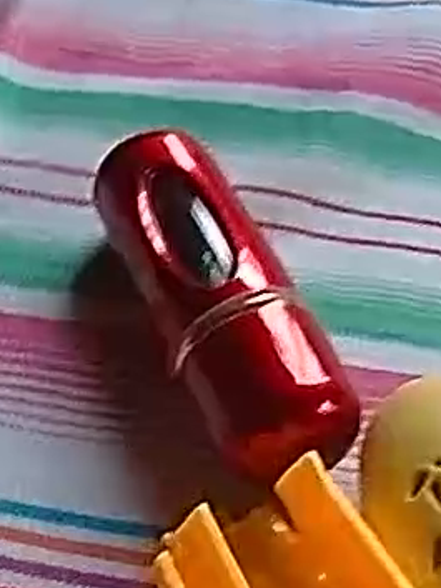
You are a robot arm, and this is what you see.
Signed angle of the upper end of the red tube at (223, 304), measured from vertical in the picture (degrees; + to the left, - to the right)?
29
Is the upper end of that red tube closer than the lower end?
No.
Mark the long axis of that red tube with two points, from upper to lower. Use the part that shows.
(129, 137) and (313, 474)
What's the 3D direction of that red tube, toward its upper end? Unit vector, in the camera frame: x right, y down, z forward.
x=-0.40, y=-0.74, z=0.54
